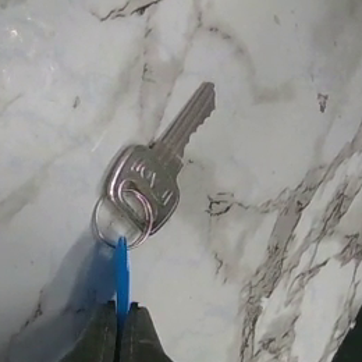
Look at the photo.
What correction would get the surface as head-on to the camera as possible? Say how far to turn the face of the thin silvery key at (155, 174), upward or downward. turn it 6 degrees up
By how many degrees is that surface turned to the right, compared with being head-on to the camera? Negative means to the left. 43
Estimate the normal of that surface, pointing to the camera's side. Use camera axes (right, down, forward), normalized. x=0.71, y=0.09, z=-0.70
